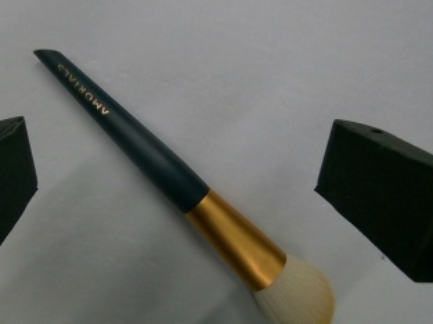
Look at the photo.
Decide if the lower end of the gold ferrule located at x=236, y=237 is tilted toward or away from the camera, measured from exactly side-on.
Away.
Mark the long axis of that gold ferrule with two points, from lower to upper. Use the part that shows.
x=275, y=277 and x=200, y=200
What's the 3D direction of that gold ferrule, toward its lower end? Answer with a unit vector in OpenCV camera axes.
(0.69, 0.72, 0.11)
